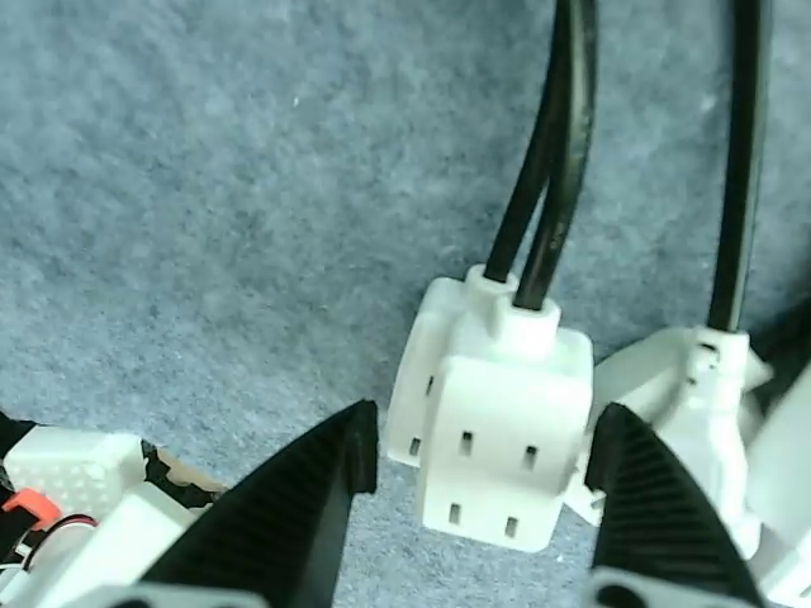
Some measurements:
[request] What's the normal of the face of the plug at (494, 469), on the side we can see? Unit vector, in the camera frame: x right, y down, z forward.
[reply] x=-0.26, y=0.43, z=-0.87
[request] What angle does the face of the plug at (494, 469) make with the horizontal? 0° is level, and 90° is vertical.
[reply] 10 degrees.
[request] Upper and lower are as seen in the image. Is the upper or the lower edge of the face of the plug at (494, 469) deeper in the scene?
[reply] The lower edge.
